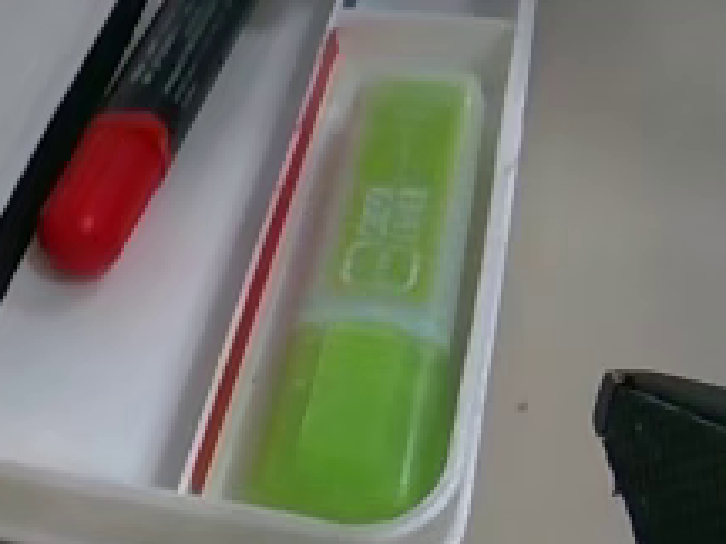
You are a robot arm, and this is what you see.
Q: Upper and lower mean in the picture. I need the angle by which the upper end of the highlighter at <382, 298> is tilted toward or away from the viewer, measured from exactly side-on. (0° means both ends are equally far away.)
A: 48° away from the viewer
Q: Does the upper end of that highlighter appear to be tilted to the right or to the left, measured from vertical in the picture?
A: to the right
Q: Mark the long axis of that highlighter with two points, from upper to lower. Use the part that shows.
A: <435, 68> and <330, 522>
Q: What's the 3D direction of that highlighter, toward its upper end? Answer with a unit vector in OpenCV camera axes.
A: [0.16, -0.66, 0.74]
